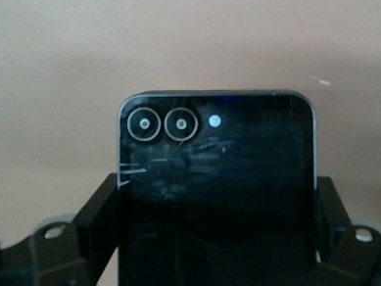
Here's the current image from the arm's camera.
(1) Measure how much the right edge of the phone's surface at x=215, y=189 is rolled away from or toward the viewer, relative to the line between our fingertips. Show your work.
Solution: Normal (right, down, forward): (-0.14, 0.20, -0.97)
Line between the fingertips: (0.99, 0.00, -0.14)
Result: 0 degrees.
